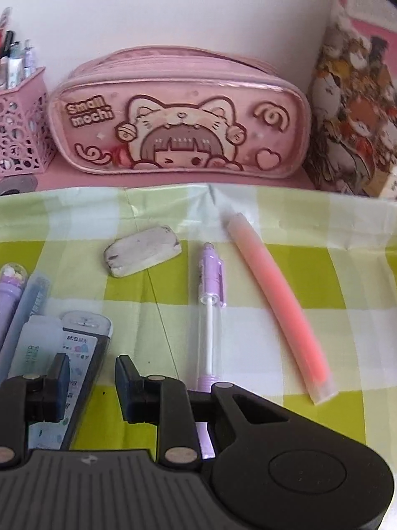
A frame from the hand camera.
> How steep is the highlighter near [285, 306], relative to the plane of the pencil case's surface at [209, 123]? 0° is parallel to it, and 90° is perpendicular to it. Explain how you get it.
Ends: upper [231, 217]; lower [327, 399]
Axis, lower to upper (right, down, forward): x=-0.36, y=-0.73, z=0.58
Other normal: x=0.09, y=0.74, z=-0.67
Result: 74 degrees
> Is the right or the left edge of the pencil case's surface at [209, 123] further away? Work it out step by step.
Normal (right, down, forward): x=0.09, y=0.74, z=-0.67
Result: right
